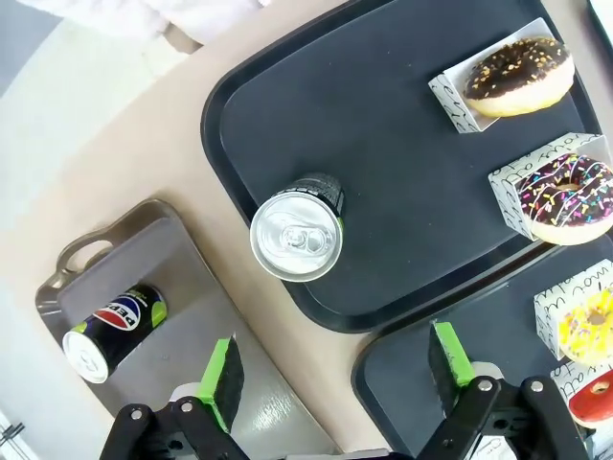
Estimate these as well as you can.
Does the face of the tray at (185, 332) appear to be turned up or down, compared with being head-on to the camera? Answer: Down
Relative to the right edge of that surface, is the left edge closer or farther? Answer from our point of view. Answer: Farther
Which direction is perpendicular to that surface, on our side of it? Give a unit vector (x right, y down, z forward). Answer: x=-0.12, y=0.26, z=-0.96
